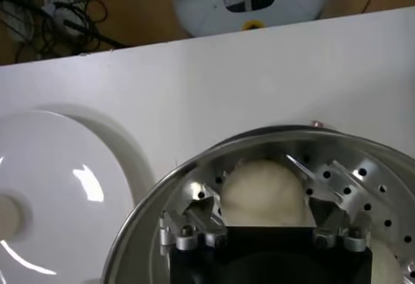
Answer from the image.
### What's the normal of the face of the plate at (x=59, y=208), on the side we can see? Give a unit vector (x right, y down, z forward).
[-0.26, 0.10, -0.96]

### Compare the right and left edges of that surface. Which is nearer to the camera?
The right edge

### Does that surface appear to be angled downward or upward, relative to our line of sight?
Downward

